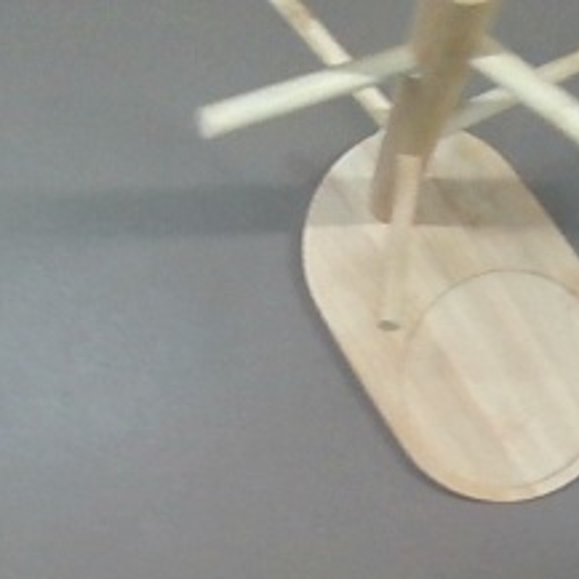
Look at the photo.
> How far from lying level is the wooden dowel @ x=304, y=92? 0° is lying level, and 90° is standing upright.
20°
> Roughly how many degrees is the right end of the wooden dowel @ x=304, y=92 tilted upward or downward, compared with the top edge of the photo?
up by 18°
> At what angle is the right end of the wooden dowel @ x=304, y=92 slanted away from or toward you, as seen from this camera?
away by 27°
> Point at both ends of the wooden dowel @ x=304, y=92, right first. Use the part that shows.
x=414, y=57 and x=197, y=126
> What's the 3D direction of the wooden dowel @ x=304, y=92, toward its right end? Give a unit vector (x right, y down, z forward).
(0.86, -0.31, 0.39)
